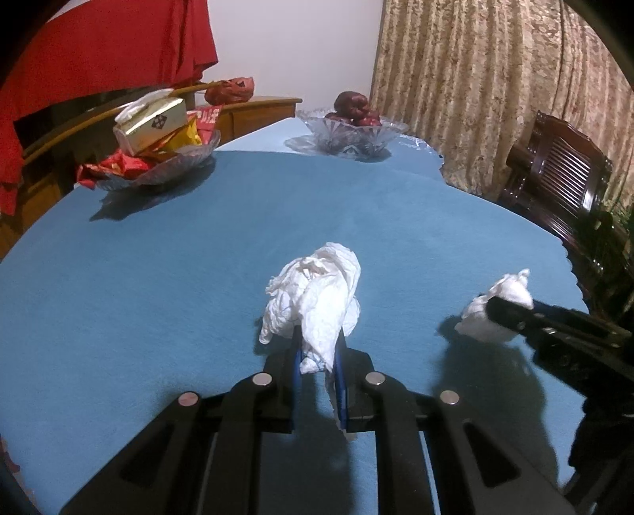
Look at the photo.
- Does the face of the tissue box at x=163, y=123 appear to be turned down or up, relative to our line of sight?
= Down.
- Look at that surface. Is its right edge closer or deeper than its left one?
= Deeper.
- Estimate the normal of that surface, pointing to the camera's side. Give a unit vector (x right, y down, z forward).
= (0.81, 0.53, -0.27)
